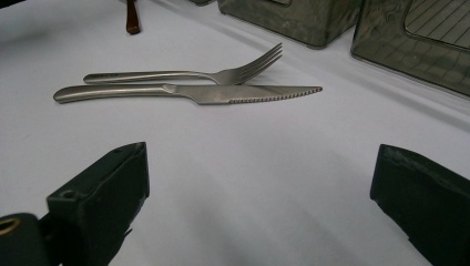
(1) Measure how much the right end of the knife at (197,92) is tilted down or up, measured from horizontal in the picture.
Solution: Down by 1 degree.
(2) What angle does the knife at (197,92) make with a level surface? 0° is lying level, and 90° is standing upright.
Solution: 1 degree.
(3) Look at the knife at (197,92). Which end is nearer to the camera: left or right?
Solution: The right end.
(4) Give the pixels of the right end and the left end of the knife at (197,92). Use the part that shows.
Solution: (321,94) and (52,90)
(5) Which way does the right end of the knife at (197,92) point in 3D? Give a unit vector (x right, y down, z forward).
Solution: [0.98, 0.05, -0.17]
